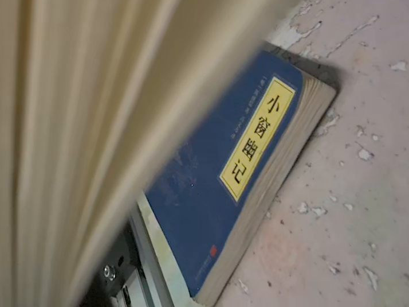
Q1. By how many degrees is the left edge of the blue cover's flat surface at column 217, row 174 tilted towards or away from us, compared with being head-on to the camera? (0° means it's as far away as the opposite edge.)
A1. Away by 52°

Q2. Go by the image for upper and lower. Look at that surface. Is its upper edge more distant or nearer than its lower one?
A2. More distant

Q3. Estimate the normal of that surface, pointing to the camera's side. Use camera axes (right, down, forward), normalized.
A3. (-0.78, -0.29, -0.56)

